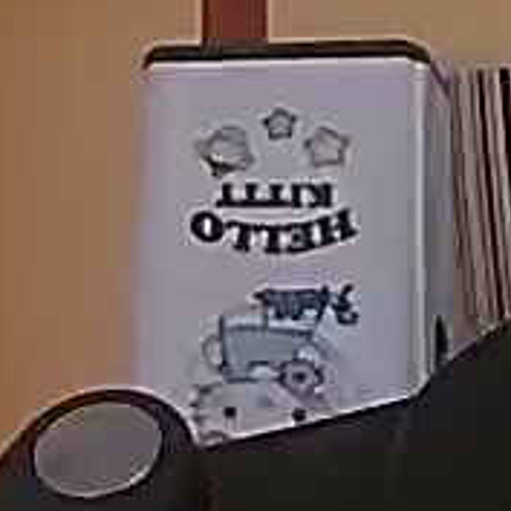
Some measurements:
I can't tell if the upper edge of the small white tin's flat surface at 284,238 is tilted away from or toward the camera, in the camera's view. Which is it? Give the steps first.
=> Normal (right, down, forward): (-0.29, -0.30, -0.91)
Result: Away.
